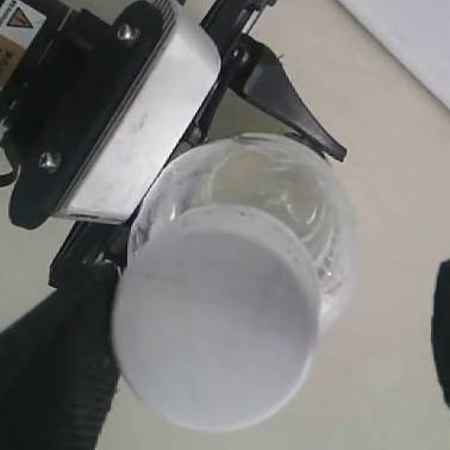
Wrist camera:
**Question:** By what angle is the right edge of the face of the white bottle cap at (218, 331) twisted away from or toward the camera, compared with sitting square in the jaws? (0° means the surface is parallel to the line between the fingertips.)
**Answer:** Toward the camera by 4 degrees

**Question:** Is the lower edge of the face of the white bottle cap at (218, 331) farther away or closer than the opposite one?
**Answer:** Farther away

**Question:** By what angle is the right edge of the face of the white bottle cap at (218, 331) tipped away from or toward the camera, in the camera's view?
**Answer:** Toward the camera by 8 degrees

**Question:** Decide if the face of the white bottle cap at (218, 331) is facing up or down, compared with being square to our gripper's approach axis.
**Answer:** Up

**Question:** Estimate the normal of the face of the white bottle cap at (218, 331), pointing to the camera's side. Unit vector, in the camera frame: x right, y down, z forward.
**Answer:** (-0.13, 0.18, -0.97)

